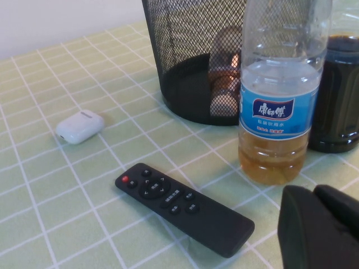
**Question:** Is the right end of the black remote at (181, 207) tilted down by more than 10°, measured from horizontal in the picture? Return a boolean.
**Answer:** true

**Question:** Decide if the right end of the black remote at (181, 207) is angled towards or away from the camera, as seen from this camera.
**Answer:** towards

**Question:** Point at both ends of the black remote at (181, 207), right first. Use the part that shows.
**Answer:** (245, 246) and (121, 170)

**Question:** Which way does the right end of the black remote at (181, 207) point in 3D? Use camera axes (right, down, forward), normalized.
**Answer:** [0.72, 0.31, -0.62]

